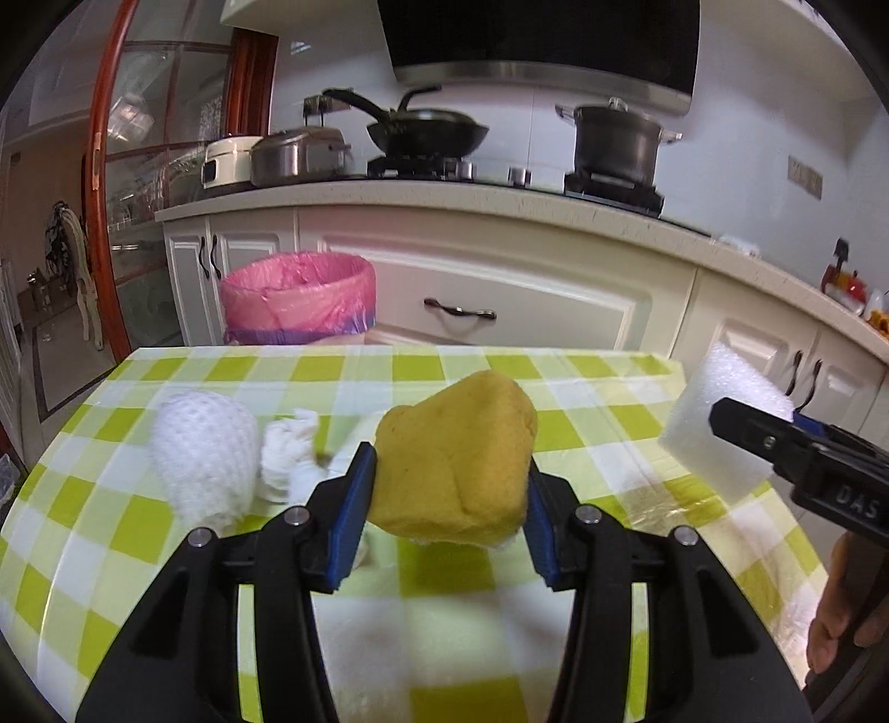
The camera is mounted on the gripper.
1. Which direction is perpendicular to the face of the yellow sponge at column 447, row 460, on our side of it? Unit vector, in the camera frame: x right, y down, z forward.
[-0.52, -0.59, -0.62]
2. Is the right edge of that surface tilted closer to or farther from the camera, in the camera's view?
closer to the camera
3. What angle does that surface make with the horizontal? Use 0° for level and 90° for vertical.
39 degrees
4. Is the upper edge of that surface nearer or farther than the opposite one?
farther
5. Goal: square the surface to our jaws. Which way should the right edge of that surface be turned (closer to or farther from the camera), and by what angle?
turn it 32 degrees farther from the camera
